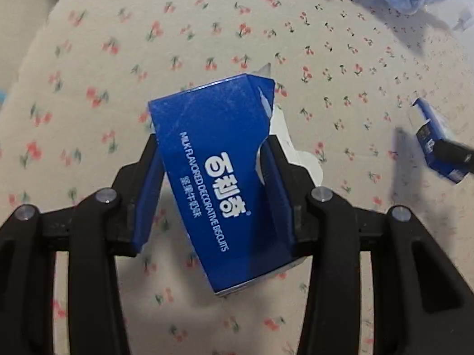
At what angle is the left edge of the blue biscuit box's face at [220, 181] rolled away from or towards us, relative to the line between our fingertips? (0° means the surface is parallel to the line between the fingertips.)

towards by 7°

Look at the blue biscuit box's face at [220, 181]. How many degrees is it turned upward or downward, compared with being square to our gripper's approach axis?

up by 37°

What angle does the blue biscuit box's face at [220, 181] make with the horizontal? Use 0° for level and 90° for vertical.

12°

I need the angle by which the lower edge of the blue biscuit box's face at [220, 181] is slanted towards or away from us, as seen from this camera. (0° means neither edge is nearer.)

away by 1°

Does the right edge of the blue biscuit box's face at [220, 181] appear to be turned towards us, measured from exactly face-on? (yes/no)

no

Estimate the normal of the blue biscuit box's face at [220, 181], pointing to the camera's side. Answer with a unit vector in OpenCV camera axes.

(0.22, 0.00, -0.98)

